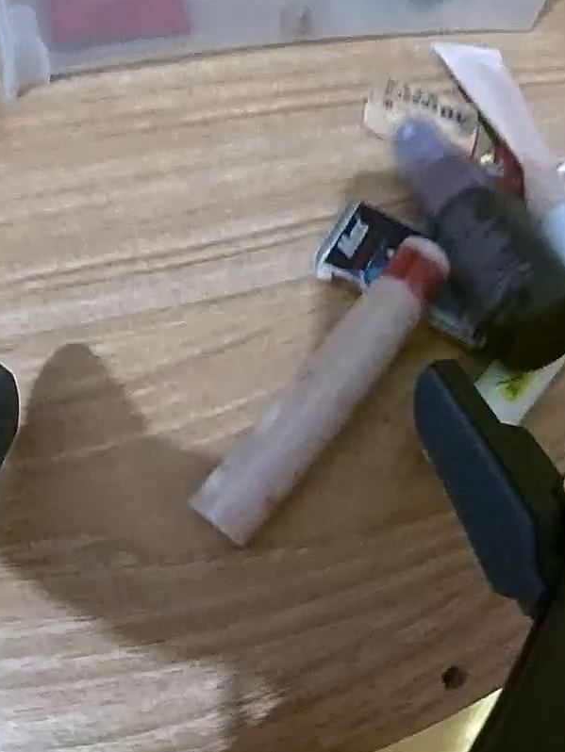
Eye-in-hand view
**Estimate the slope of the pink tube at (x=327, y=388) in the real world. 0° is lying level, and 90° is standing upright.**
9°

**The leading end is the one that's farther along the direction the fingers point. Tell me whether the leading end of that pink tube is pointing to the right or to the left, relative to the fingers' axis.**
right

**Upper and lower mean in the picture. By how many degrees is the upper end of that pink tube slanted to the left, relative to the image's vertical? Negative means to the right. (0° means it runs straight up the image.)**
-38

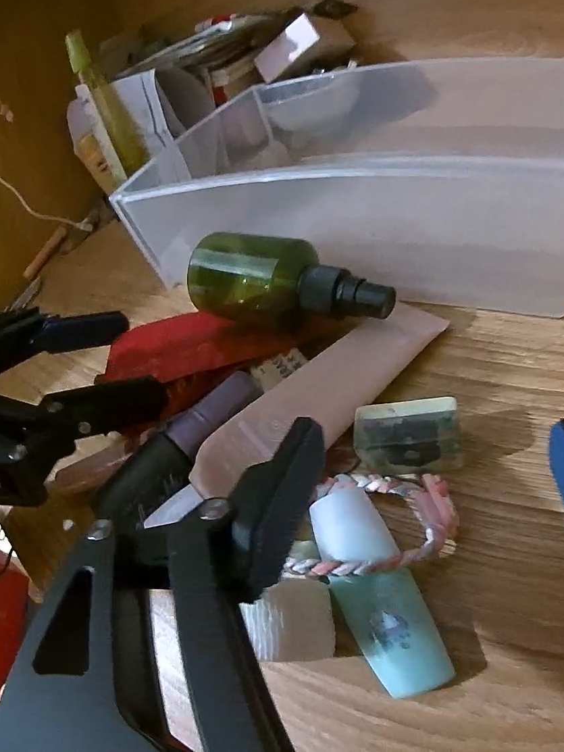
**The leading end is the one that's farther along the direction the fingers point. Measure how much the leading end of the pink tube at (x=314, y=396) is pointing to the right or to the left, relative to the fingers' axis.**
right by 46°

